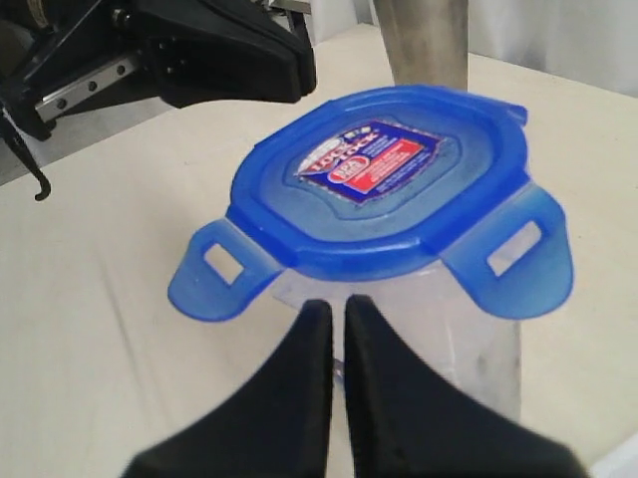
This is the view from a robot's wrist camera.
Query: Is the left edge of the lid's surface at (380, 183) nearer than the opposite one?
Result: No
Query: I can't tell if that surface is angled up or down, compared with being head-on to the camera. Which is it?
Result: Up
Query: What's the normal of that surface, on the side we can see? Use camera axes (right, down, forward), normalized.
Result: [-0.20, -0.75, -0.62]
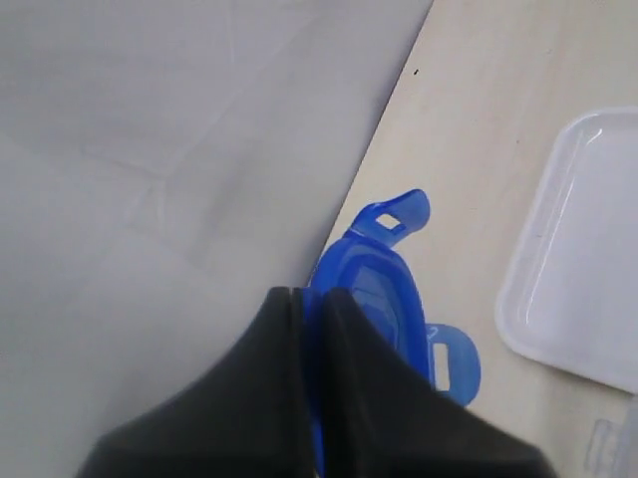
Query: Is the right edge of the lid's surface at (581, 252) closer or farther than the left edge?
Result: Closer
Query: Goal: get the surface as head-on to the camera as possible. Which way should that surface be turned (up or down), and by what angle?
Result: Turn it 26 deg down
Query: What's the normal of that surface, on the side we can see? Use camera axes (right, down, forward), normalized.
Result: [-0.63, -0.45, -0.64]
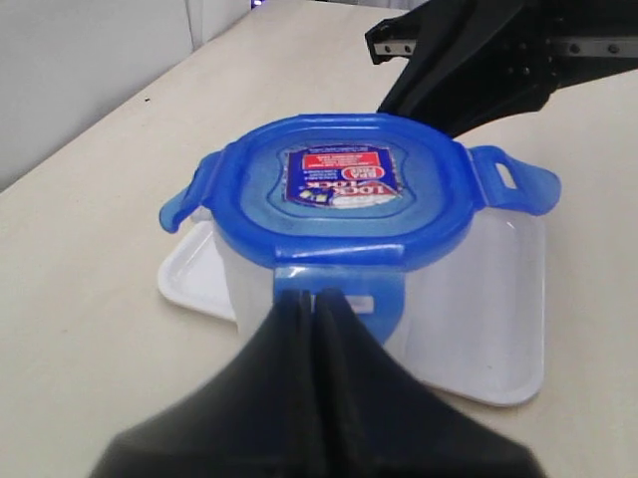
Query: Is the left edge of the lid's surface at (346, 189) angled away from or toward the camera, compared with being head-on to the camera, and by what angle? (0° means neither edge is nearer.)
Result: 0 deg
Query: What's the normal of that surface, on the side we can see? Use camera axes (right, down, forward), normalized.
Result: [-0.03, -0.77, -0.64]
